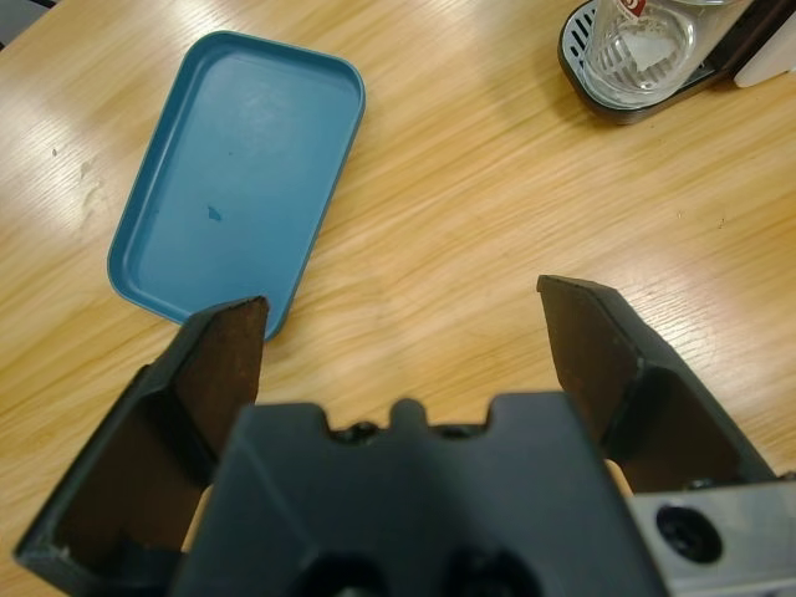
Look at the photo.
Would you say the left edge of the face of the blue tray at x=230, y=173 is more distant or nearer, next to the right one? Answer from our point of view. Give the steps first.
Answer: Normal (right, down, forward): (-0.19, -0.10, -0.98)
Result: more distant
